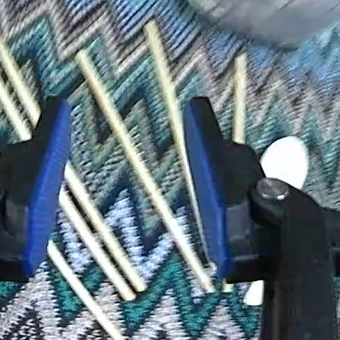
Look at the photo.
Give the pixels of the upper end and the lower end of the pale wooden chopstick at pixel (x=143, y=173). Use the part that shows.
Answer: (x=79, y=52) and (x=210, y=291)
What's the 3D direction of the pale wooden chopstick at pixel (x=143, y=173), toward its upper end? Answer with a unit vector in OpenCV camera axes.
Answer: [-0.47, -0.88, -0.08]
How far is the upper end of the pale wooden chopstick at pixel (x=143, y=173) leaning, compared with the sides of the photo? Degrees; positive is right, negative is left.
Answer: -29
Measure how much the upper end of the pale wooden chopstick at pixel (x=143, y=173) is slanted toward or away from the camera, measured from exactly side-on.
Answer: toward the camera by 4°
